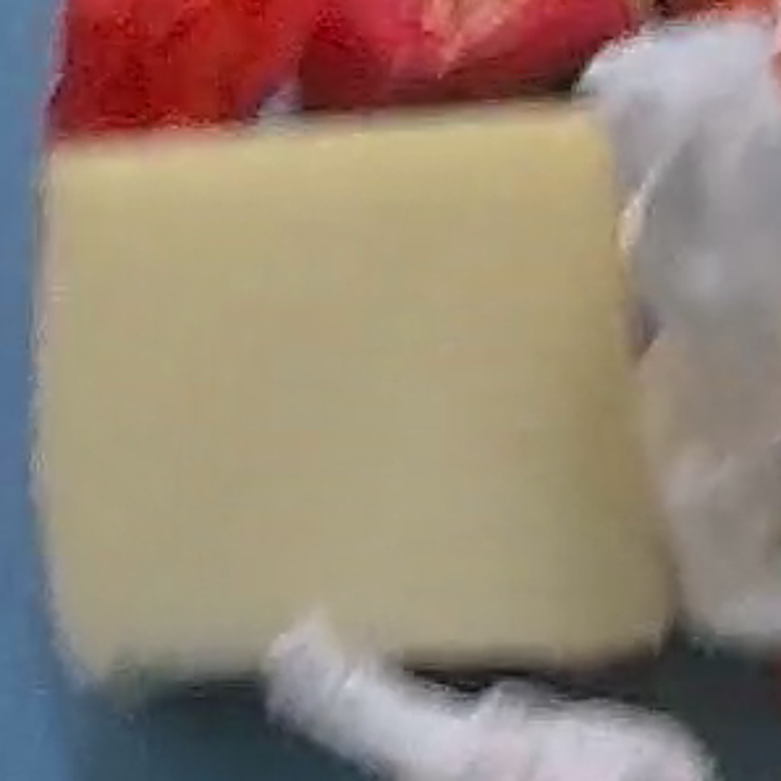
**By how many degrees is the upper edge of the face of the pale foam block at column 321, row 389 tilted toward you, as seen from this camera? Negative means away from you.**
3

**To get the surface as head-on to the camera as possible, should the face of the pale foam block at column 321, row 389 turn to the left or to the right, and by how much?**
turn it 8° right

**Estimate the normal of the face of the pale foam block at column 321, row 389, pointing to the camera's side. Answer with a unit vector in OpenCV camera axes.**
[-0.09, 0.05, -0.99]

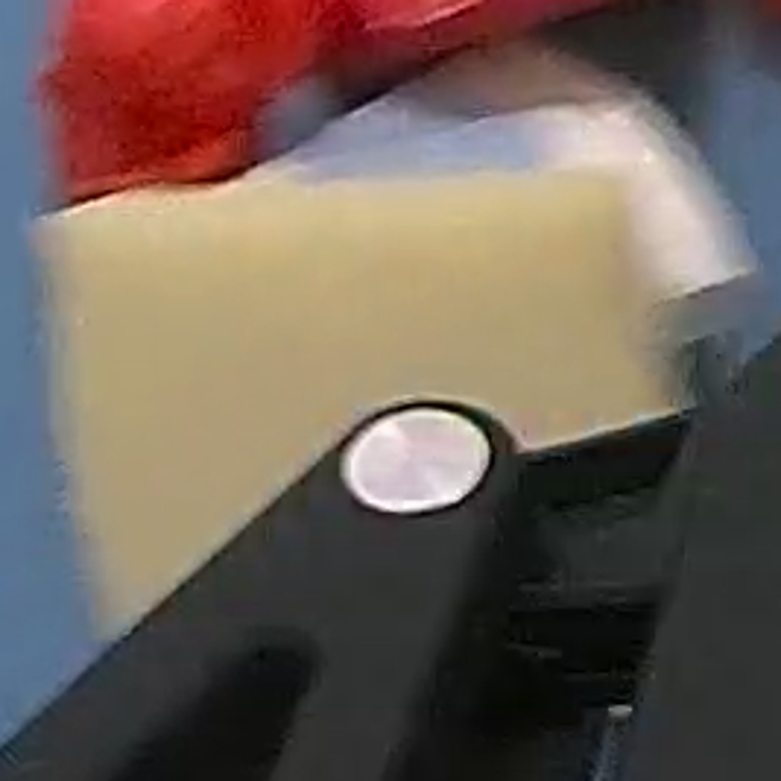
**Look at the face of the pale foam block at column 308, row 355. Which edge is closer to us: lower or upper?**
upper

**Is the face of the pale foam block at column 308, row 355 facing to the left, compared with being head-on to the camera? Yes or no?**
yes

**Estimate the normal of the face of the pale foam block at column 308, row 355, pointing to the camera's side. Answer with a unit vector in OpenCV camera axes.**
[-0.19, 0.18, -0.97]

